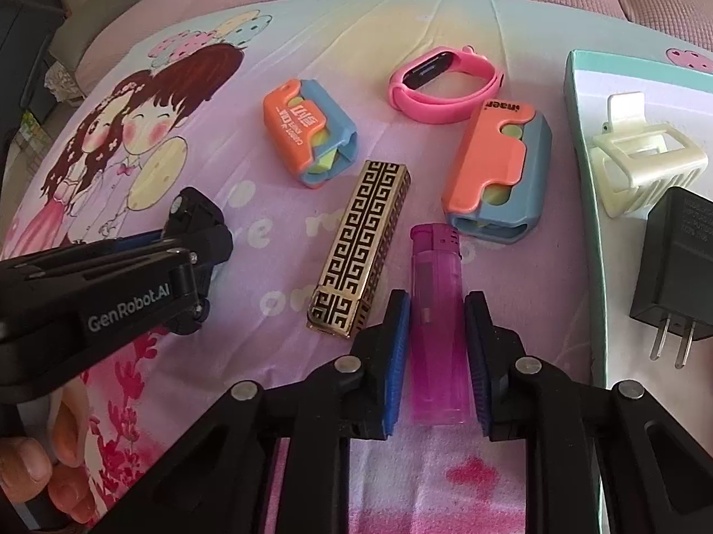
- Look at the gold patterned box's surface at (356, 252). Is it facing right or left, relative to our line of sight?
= Left.
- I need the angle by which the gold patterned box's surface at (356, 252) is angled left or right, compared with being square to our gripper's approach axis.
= 8° left.
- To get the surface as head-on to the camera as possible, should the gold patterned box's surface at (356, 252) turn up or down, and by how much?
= Turn it 24° down.
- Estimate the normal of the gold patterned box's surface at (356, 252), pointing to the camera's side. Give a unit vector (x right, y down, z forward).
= x=-0.29, y=-0.35, z=-0.89
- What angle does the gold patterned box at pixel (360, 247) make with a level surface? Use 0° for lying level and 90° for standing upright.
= 2°.
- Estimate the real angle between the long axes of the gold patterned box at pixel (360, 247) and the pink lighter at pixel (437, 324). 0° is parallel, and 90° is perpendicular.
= 17°.
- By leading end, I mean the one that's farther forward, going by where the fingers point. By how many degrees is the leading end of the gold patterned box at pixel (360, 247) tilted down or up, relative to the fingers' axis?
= 47° up.
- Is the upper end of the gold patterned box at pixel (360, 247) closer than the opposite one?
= No.
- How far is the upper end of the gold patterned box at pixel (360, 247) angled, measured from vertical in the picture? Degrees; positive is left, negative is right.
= -19
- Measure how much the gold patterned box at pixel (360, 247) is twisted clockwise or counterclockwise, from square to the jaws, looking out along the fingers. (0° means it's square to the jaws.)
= 18° clockwise.
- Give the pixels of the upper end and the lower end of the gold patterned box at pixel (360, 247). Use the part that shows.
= (392, 160) and (332, 335)
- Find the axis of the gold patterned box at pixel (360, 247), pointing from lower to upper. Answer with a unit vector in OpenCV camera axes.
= x=0.31, y=-0.92, z=0.25
